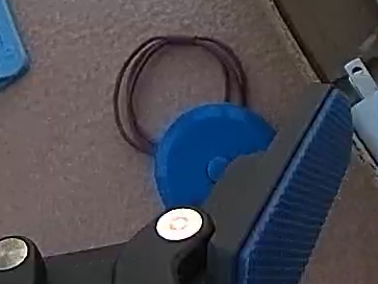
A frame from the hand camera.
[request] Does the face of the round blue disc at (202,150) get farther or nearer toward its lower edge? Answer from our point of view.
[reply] Nearer.
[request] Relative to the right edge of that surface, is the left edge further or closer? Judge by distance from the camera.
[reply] Further.
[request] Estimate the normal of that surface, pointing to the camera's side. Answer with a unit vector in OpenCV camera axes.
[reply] [-0.28, -0.20, -0.94]
